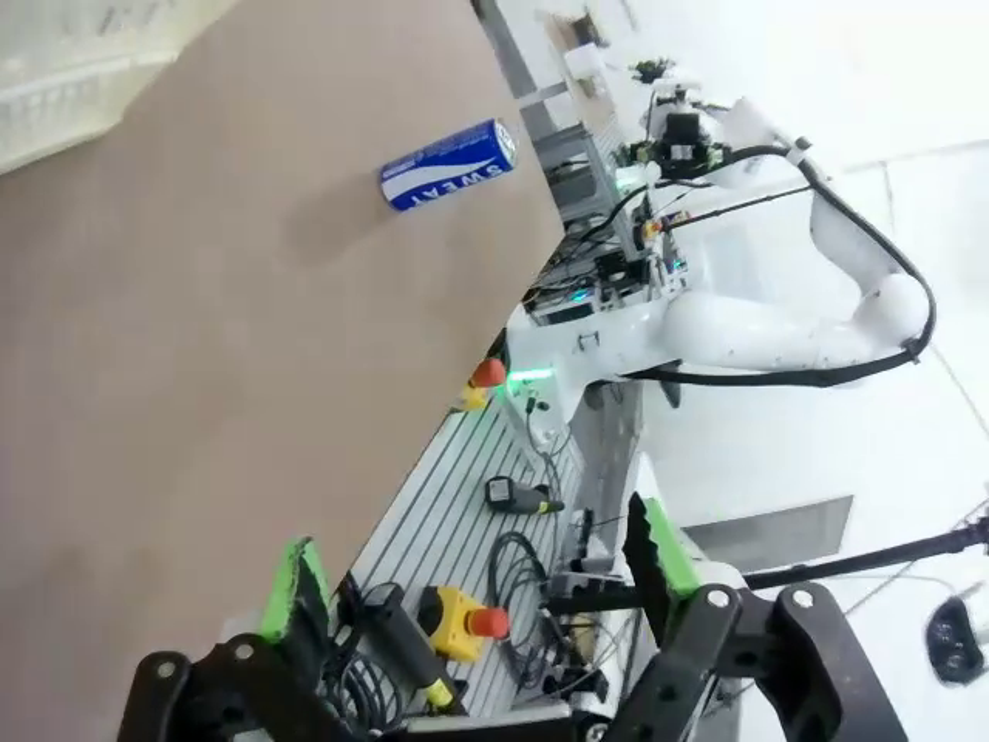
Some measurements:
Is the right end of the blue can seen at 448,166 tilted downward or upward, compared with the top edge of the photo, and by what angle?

22 degrees upward

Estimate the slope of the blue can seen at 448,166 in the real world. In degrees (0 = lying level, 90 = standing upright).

86 degrees

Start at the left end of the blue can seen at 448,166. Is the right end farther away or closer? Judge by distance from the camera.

closer

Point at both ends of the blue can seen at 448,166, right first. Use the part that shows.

513,141 and 383,193

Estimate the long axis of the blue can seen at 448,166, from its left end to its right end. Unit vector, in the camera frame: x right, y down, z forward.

(0.90, -0.21, -0.39)

